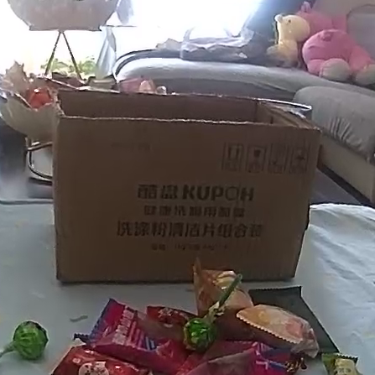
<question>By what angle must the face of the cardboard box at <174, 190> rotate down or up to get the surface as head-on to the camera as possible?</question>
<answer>Turn it 21° up.</answer>
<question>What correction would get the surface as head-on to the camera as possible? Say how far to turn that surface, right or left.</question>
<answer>Turn it 13° left.</answer>
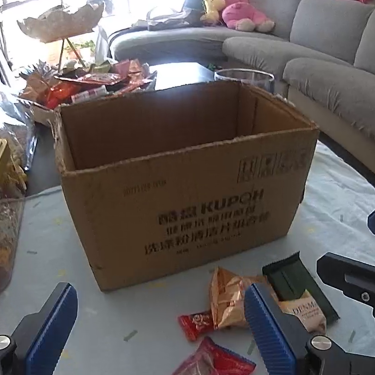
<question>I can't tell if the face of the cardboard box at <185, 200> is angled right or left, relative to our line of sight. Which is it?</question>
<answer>Right.</answer>
